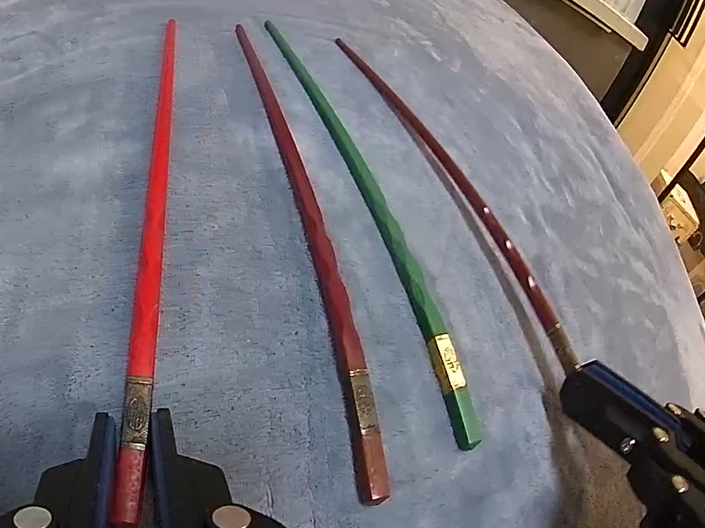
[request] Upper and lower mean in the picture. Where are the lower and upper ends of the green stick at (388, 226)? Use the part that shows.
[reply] (472, 448) and (265, 22)
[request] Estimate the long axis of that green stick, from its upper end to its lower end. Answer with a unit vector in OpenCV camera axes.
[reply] (0.35, 0.83, -0.44)
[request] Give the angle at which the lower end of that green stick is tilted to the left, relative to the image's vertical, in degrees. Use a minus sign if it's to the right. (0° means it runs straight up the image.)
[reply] -26
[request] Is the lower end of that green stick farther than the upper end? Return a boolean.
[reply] false
